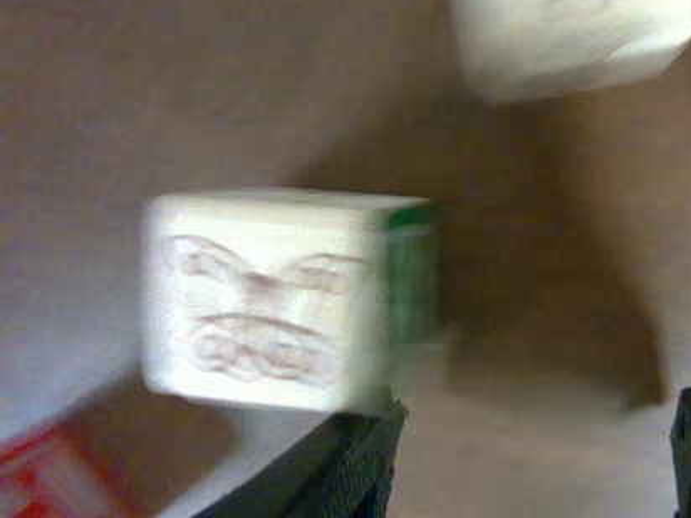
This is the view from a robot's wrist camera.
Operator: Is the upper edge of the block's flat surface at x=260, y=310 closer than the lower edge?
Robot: Yes
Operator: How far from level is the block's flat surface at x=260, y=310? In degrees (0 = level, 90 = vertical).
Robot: 2°
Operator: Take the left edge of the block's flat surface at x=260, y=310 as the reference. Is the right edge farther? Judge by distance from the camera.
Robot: No
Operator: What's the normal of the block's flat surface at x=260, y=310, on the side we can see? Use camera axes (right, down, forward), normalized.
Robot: x=-0.42, y=0.15, z=-0.89
